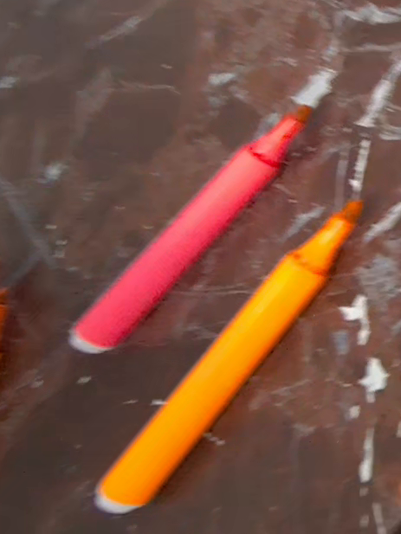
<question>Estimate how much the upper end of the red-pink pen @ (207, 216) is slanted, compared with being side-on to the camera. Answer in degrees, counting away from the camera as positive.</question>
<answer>-29</answer>
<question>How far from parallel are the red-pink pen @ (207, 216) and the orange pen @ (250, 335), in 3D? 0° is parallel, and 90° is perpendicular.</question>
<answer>5°.</answer>
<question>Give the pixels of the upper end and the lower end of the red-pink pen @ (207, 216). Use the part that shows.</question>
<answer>(310, 108) and (80, 350)</answer>
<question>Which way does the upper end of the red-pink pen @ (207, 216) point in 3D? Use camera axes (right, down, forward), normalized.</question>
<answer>(0.54, -0.67, -0.51)</answer>
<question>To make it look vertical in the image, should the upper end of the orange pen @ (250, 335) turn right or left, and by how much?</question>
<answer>Turn it 39° left.</answer>
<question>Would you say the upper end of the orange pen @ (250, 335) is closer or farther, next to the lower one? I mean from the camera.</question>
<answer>Closer.</answer>
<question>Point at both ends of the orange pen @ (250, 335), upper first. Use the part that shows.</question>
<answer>(359, 202) and (107, 512)</answer>
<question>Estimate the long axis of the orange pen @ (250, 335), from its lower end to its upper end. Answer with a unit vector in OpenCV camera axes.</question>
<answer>(0.51, -0.73, -0.45)</answer>
